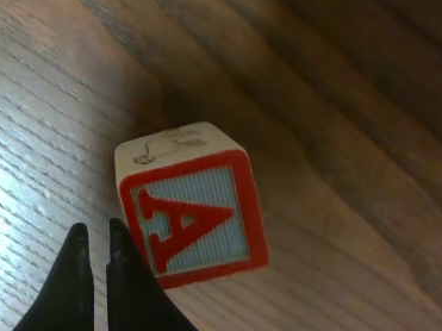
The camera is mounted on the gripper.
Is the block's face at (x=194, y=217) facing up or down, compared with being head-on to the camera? down
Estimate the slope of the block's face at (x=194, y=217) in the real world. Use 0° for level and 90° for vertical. 5 deg
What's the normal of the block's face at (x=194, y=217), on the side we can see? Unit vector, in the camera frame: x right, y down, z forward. (0.23, 0.21, -0.95)
